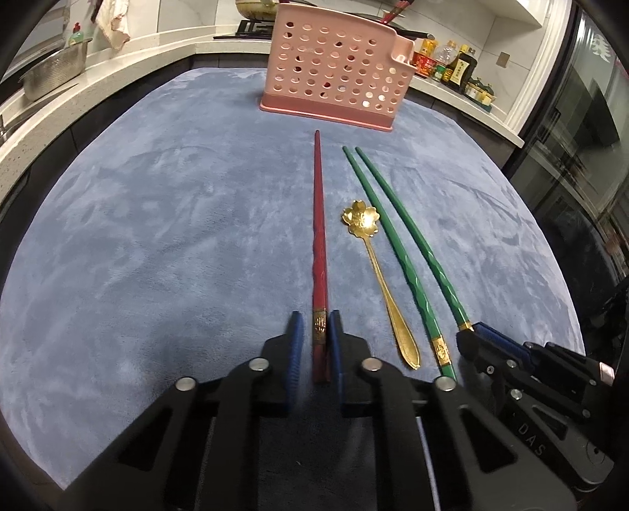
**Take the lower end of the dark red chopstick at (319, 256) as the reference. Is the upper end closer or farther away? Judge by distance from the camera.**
Farther away.

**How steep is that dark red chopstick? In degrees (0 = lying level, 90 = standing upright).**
0 degrees.

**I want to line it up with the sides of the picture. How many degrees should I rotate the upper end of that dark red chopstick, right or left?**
Turn it right by 1 degree.

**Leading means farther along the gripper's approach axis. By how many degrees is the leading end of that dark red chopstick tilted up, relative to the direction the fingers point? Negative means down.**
40

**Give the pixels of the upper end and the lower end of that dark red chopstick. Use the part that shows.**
(317, 130) and (320, 382)

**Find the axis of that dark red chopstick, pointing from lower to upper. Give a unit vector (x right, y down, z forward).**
[0.00, -0.82, 0.57]

